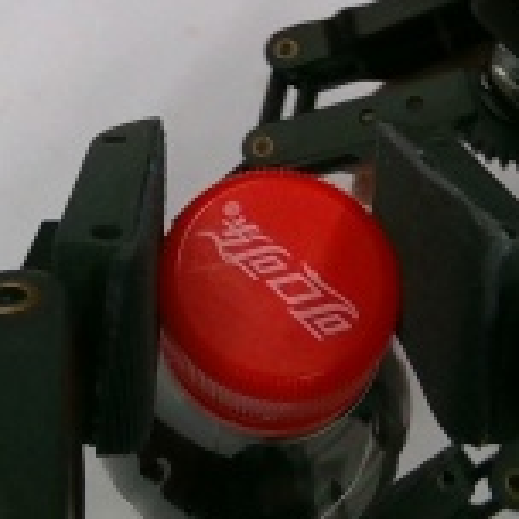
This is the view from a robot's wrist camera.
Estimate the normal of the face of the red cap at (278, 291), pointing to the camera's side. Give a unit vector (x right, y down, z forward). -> [0.10, -0.40, -0.91]
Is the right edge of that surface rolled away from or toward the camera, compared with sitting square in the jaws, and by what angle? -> Away by 3 degrees
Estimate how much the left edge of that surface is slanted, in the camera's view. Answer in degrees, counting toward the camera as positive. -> 8
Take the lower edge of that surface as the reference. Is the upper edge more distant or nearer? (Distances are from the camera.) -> More distant
